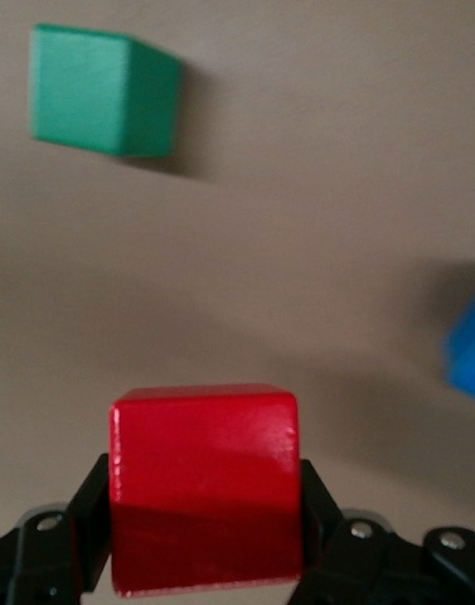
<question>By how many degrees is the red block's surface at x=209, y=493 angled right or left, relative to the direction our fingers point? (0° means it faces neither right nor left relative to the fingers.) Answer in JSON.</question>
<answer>{"direction": "right", "degrees": 3}</answer>
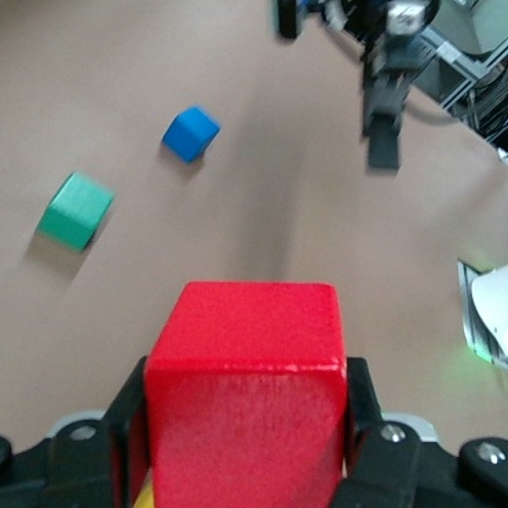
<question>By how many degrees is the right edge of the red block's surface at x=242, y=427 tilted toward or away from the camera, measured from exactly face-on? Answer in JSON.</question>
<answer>{"direction": "toward", "degrees": 2}</answer>
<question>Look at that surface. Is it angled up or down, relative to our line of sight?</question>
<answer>down</answer>
